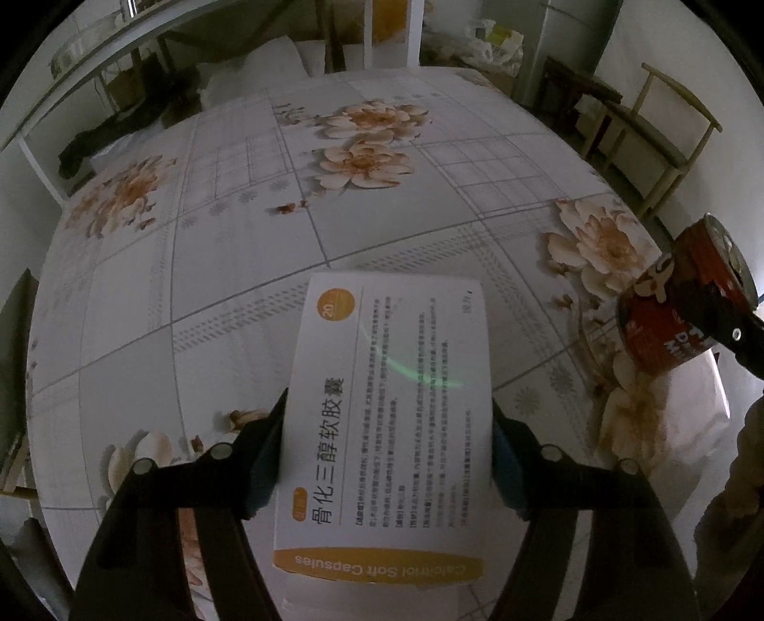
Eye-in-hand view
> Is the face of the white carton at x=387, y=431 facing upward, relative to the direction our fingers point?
yes
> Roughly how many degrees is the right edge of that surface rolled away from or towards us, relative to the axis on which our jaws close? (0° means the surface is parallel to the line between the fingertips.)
1° towards
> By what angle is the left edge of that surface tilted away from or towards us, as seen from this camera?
0°
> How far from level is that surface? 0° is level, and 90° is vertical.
2°
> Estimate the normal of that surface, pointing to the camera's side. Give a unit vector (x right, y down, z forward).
[-0.01, -0.49, -0.87]
